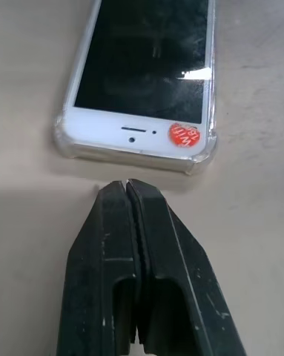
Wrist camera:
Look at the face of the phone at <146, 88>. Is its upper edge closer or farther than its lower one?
Farther
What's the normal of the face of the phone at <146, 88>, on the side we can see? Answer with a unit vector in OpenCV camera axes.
x=0.10, y=-0.41, z=-0.91
